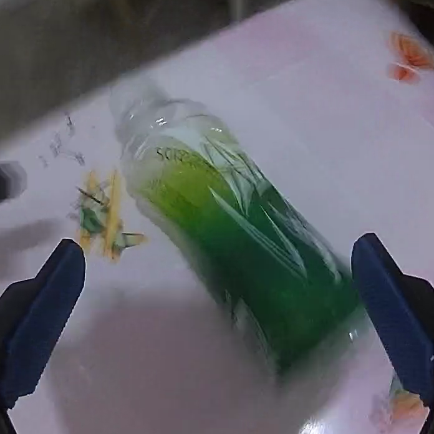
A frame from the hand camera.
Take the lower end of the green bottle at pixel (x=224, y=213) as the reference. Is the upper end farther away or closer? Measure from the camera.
farther away
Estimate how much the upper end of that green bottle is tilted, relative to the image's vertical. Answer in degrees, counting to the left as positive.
39
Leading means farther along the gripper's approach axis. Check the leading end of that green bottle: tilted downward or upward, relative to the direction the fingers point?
upward
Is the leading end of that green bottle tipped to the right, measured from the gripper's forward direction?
no
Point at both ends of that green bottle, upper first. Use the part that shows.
(x=123, y=82) and (x=329, y=339)
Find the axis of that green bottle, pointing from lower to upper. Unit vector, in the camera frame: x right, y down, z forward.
[-0.56, -0.72, 0.41]
